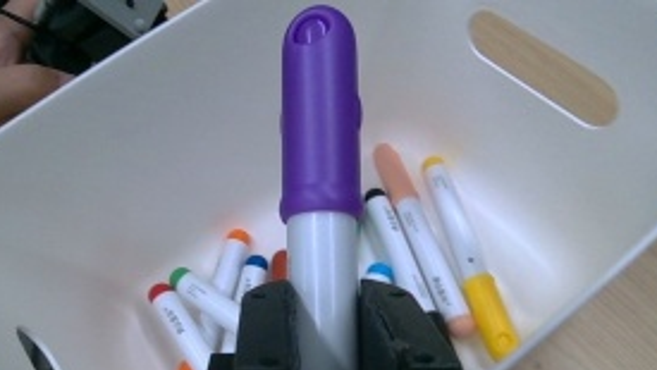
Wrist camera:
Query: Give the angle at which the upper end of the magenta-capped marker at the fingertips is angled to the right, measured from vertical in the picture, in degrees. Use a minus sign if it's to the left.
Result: -4
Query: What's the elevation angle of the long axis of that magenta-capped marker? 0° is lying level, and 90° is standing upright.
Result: 15°
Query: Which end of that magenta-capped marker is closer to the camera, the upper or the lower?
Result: lower
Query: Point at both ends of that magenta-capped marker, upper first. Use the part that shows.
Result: 314,6 and 327,217
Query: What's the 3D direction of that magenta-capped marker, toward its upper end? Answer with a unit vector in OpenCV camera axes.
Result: [-0.07, -0.94, 0.32]
